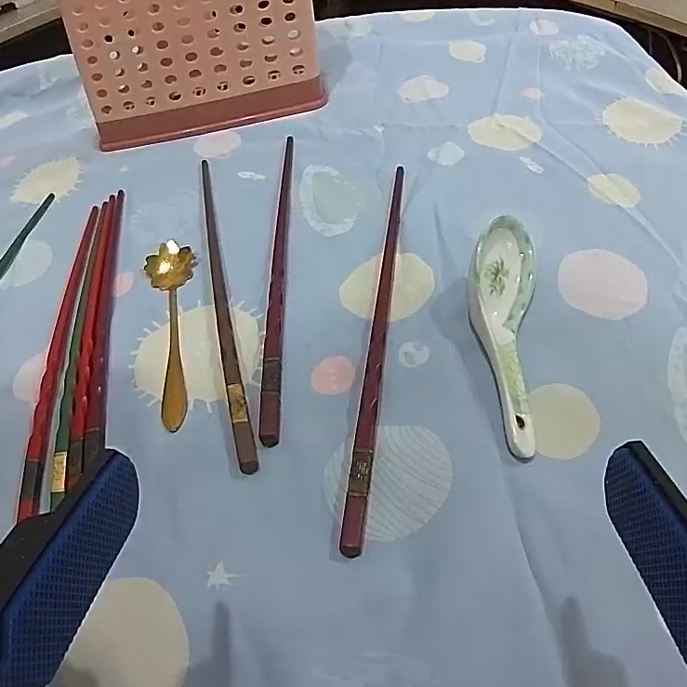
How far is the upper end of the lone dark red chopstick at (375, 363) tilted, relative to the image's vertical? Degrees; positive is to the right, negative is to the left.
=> 8
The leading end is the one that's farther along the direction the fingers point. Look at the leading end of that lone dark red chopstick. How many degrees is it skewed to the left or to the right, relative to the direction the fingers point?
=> 7° right
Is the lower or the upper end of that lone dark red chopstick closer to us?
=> lower
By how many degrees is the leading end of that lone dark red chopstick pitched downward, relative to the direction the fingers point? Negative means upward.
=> -28
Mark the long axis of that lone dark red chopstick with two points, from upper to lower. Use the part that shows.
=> (400, 166) and (348, 559)
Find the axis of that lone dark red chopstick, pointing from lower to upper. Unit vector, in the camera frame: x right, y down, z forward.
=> [0.14, -0.74, 0.66]
